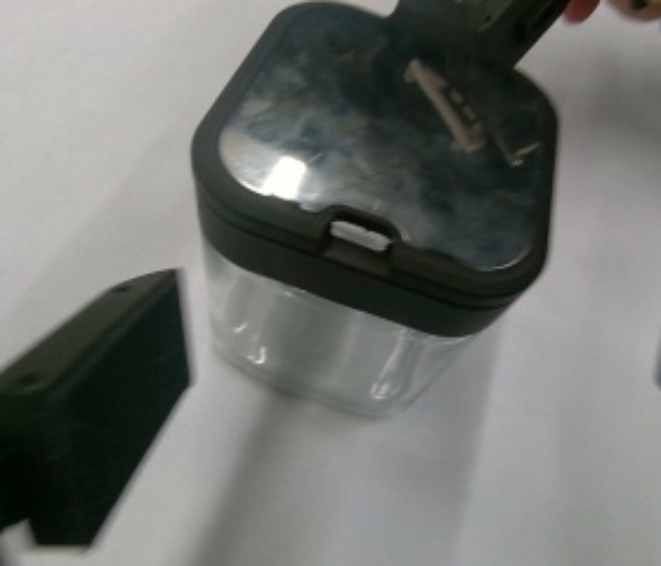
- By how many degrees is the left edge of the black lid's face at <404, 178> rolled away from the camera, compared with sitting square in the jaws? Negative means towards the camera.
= -11
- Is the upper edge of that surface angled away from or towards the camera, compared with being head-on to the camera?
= away
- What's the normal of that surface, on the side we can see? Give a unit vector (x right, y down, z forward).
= (0.13, -0.51, -0.85)
